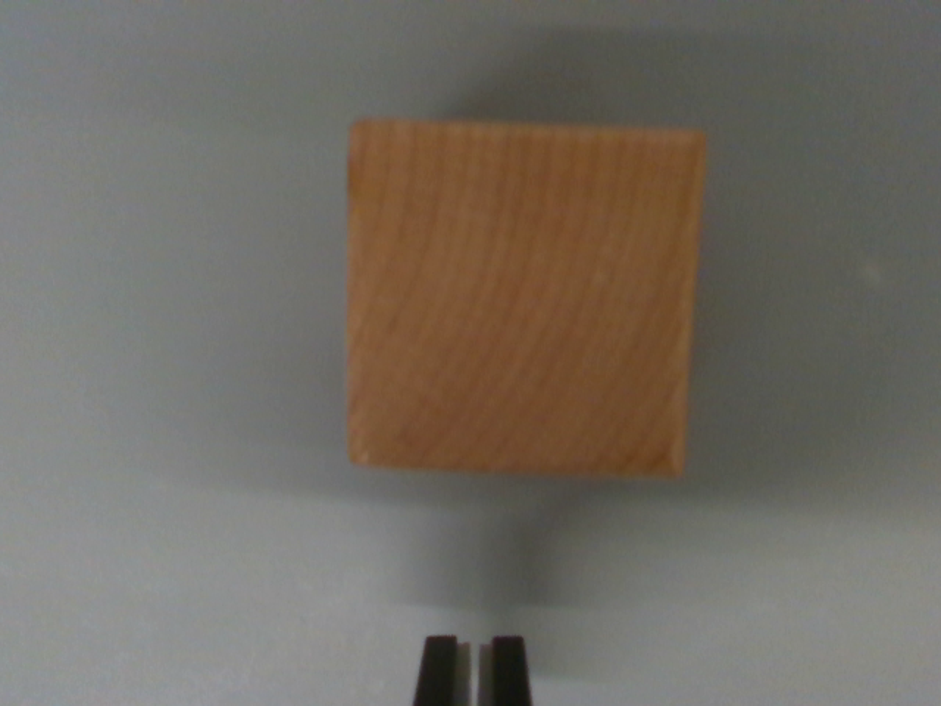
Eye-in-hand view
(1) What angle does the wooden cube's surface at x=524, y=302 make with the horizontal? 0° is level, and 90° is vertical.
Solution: 0 deg.
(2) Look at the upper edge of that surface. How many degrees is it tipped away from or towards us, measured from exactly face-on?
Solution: 3 deg towards.
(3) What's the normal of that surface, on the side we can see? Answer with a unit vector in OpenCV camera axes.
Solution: (-0.02, 0.11, -0.99)
